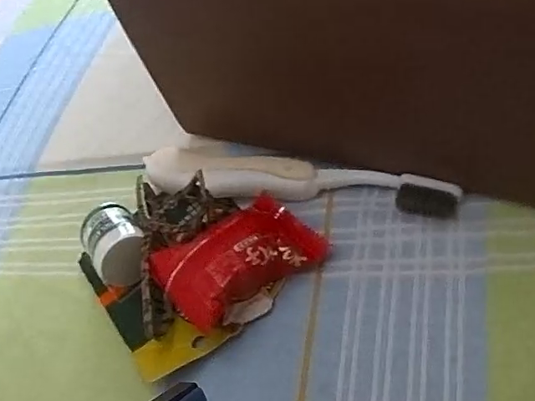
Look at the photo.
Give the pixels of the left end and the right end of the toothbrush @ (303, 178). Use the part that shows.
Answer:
(144, 165) and (462, 194)
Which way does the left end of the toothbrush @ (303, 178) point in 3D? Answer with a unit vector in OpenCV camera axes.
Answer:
(-0.91, -0.09, 0.41)
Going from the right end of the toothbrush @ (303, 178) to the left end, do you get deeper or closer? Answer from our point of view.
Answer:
deeper
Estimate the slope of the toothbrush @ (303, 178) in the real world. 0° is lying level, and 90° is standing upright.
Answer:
4 degrees
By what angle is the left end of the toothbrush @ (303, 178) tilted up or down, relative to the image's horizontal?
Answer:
5 degrees up
